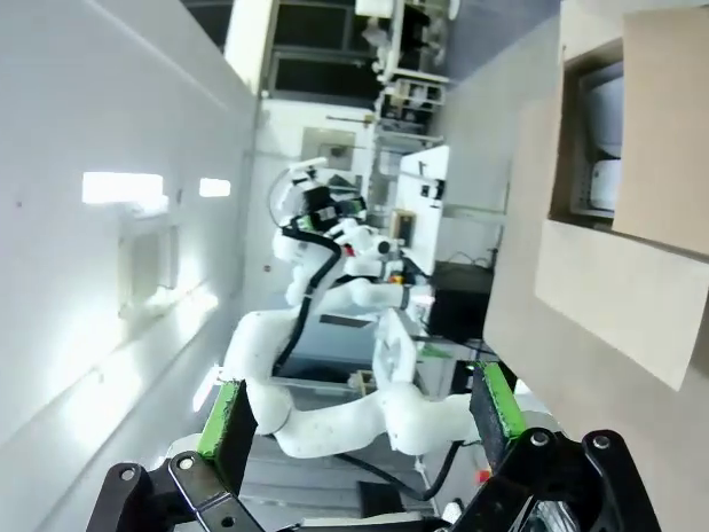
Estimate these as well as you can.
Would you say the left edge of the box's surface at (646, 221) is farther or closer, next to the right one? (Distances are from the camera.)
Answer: farther
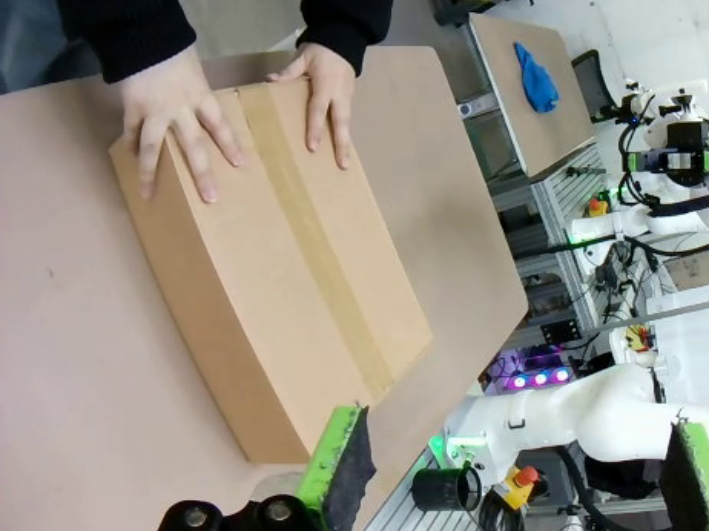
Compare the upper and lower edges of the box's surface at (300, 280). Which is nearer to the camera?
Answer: lower
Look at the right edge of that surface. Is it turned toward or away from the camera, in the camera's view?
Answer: away
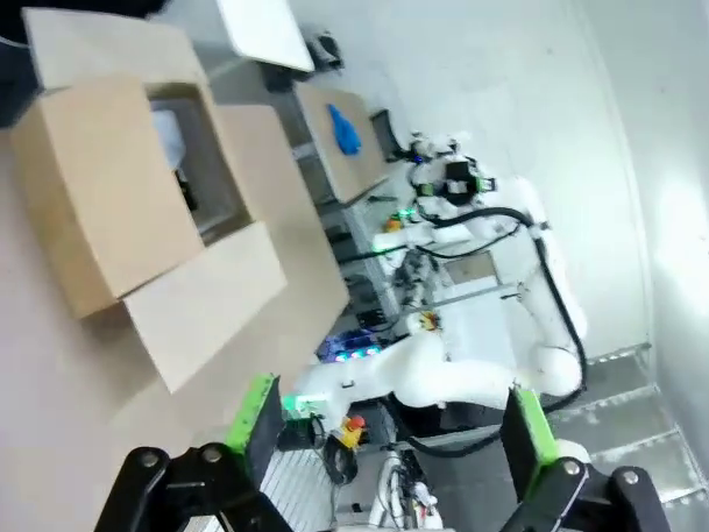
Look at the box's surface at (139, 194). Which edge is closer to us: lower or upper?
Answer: lower
